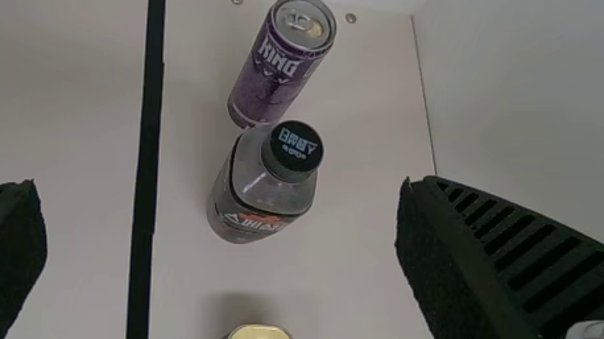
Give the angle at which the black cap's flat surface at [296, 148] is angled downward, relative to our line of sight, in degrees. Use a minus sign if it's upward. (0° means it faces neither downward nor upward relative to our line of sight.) -21
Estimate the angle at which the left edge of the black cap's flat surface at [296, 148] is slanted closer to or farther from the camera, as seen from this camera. 18° closer
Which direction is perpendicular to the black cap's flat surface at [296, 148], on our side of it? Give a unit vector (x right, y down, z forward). (0.31, -0.31, -0.90)
